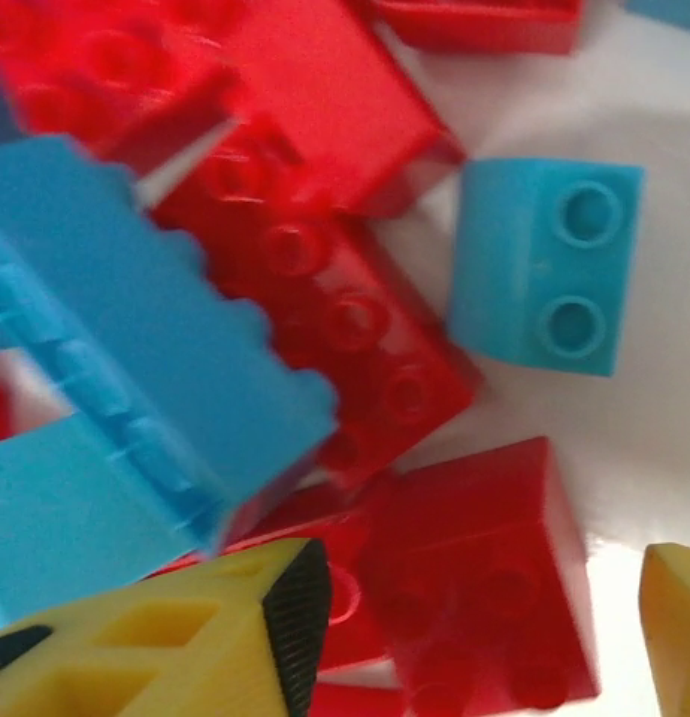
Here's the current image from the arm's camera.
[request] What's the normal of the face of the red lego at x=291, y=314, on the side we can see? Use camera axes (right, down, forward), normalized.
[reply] [-0.27, 0.17, -0.95]
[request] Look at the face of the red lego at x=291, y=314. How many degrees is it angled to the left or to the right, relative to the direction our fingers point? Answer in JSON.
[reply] {"direction": "left", "degrees": 3}
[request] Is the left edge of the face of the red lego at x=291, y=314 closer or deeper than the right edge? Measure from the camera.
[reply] Deeper
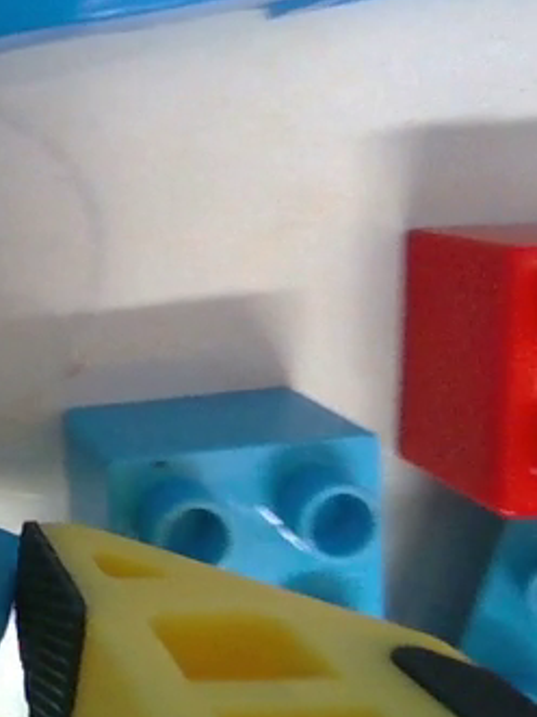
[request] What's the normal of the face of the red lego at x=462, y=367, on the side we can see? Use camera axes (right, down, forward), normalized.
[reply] [-0.88, 0.07, -0.46]
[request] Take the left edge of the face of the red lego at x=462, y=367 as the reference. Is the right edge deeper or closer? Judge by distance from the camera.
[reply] Closer
